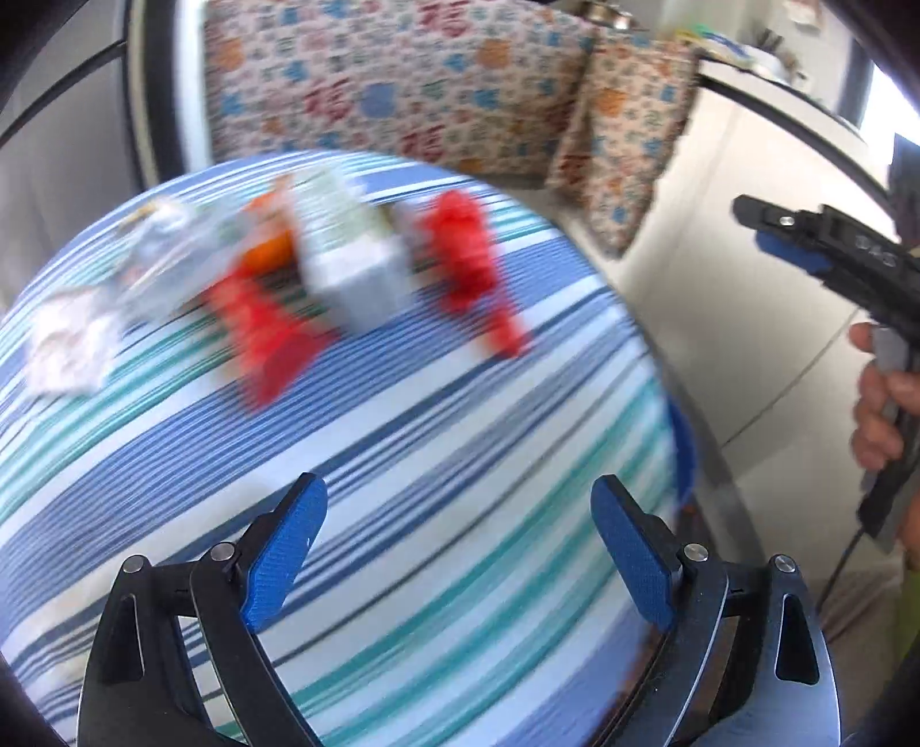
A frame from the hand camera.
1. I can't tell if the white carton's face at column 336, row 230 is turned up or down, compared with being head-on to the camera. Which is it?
up
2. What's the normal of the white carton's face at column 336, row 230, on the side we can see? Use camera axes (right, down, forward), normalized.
x=-0.01, y=-0.38, z=-0.92
